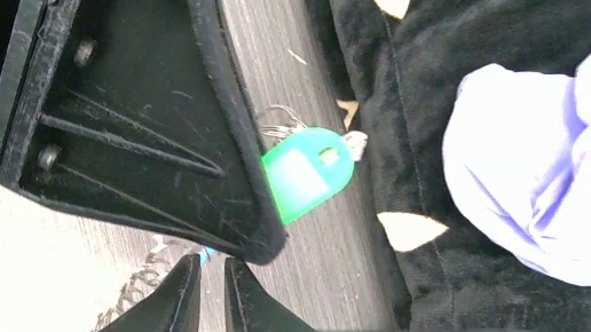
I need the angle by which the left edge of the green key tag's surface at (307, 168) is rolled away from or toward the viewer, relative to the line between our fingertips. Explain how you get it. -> Normal (right, down, forward): x=0.10, y=0.42, z=-0.90
Line between the fingertips: x=0.99, y=0.01, z=0.16
Result: 3° away
